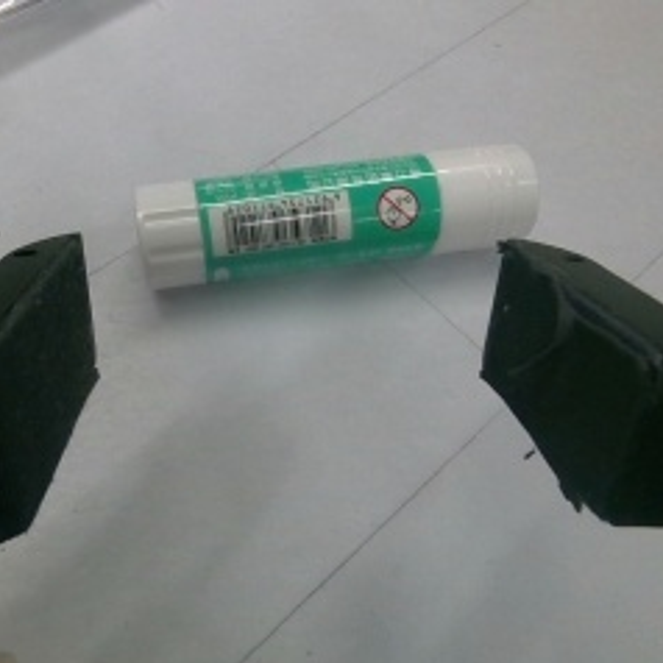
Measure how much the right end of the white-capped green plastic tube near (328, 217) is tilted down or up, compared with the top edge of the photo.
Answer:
7 deg up
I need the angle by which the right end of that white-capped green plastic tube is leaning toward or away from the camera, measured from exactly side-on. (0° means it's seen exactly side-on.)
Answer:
17 deg away
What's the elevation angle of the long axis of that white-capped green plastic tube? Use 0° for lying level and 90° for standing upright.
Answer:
0 deg
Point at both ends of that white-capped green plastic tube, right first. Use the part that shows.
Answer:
(535, 190) and (139, 242)
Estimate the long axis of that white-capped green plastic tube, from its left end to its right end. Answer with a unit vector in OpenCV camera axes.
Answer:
x=0.96, y=-0.15, z=0.25
